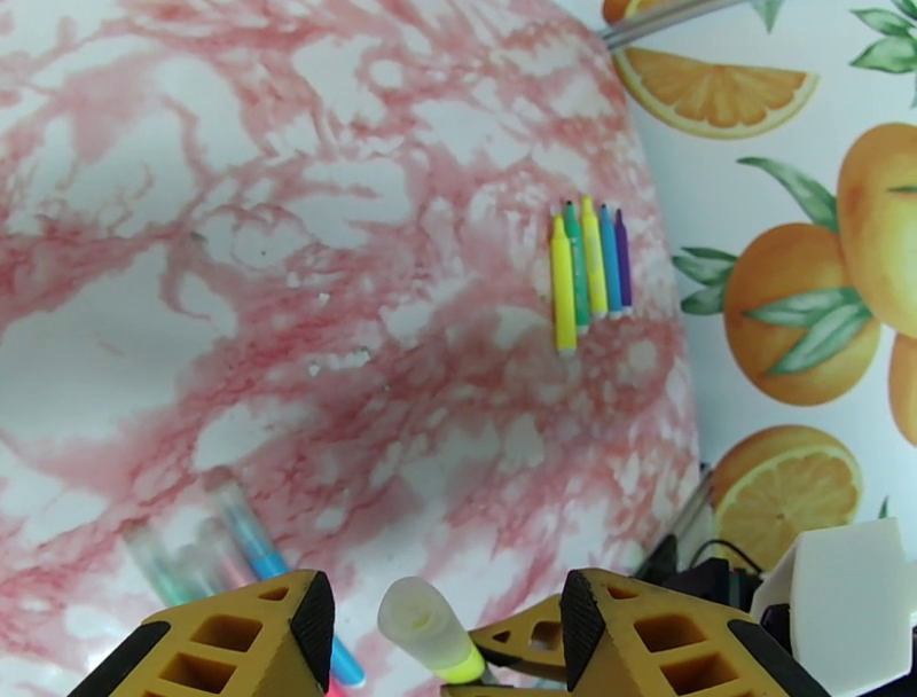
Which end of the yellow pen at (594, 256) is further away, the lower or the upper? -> upper
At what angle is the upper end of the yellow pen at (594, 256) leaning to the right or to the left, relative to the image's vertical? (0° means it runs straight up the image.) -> 6 degrees left
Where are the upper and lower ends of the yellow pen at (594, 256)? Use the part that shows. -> (587, 196) and (600, 318)
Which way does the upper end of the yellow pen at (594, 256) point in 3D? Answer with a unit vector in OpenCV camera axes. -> x=-0.02, y=-0.99, z=0.16
